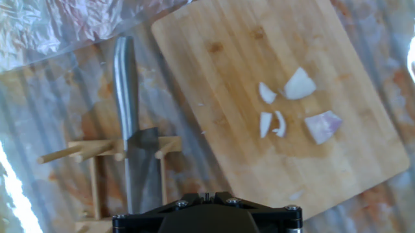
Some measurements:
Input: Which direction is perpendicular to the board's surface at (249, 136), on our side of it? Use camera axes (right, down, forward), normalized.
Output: (-0.03, 0.01, -1.00)
